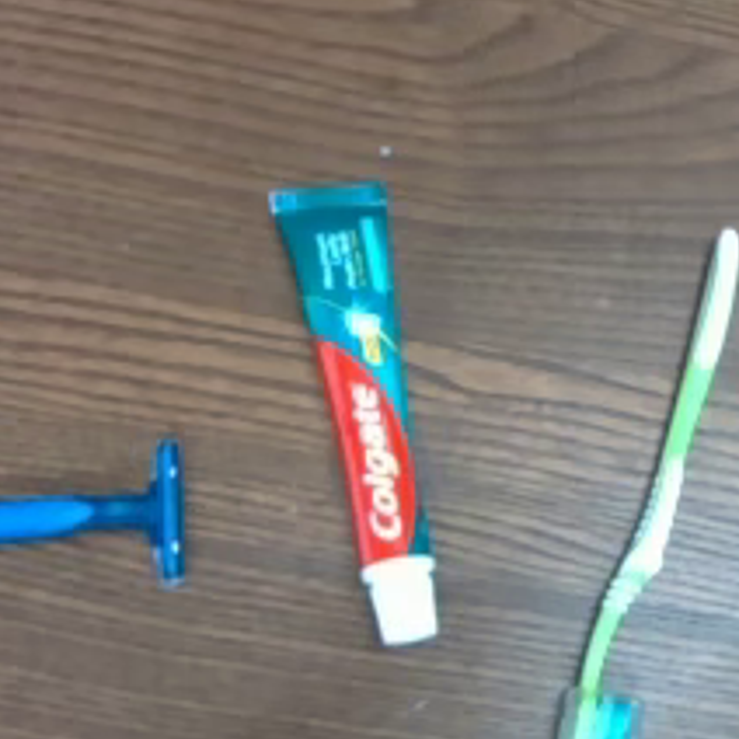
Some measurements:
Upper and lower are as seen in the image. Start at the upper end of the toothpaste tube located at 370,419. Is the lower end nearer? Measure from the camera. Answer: yes
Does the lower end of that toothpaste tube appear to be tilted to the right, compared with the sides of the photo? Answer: yes
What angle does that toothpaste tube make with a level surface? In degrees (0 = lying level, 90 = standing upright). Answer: 5 deg
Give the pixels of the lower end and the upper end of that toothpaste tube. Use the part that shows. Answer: 409,643 and 329,186
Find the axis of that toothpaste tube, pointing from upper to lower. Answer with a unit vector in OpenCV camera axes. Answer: x=0.14, y=0.91, z=-0.38
